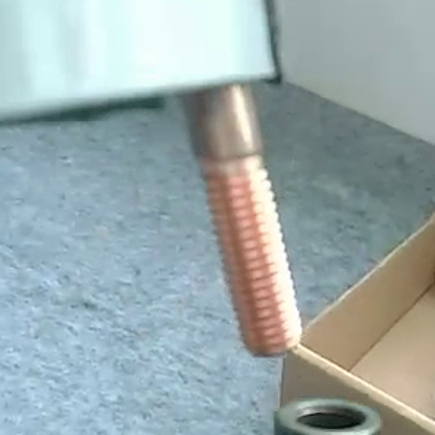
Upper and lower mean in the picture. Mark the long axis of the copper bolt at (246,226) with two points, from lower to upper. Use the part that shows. (277,354) and (213,88)
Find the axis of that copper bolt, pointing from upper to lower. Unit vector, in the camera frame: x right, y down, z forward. (0.22, 0.96, 0.16)
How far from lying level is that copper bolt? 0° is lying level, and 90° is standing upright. 64 degrees
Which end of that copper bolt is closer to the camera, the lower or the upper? upper
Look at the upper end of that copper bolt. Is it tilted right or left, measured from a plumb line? left
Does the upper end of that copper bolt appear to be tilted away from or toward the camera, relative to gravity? away
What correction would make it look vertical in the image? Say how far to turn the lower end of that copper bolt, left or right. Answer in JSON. {"turn": "left", "degrees": 13}
